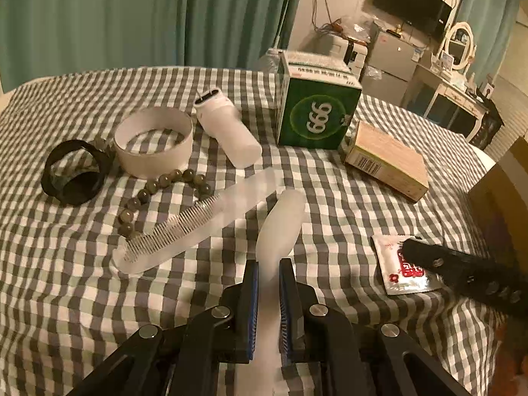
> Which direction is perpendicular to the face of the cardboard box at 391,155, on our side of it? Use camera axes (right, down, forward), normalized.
(0.20, -0.61, -0.77)
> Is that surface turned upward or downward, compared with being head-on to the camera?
up
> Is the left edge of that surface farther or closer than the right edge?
closer
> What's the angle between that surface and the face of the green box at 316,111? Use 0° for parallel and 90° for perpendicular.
87 degrees
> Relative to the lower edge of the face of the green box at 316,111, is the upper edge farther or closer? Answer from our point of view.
closer
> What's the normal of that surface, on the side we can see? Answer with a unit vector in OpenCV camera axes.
(0.04, 0.82, -0.58)
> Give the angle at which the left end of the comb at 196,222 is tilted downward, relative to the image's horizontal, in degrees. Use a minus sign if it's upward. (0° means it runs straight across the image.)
31
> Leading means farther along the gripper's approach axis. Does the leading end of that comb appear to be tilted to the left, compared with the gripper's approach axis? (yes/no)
no
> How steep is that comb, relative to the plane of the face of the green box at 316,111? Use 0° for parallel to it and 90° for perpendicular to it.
40 degrees
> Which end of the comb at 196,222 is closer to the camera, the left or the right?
left
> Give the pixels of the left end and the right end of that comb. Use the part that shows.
118,271 and 277,175
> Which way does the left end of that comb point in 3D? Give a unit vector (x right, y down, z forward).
(-0.72, 0.45, -0.53)
